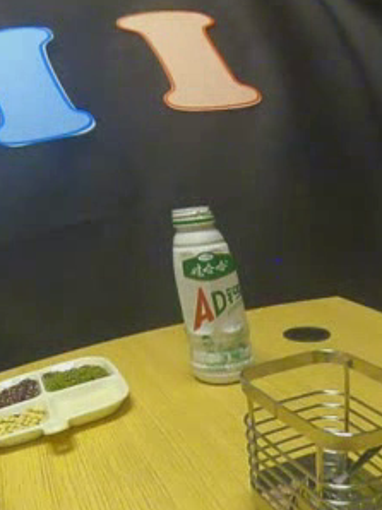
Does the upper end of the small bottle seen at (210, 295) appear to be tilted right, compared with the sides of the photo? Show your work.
Ends: upper (188, 208); lower (227, 384)
Result: no
